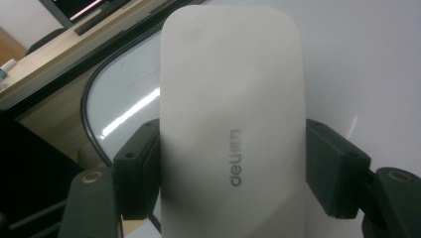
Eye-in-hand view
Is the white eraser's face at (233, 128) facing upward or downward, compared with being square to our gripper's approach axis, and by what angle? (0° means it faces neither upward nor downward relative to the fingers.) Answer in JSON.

{"direction": "up", "degrees": 23}

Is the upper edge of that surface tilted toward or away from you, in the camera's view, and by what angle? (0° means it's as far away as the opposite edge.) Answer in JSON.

{"direction": "away", "degrees": 3}

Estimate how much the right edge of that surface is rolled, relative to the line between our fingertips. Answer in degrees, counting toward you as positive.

-2

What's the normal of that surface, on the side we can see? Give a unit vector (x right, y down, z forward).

(0.04, -0.10, -0.99)

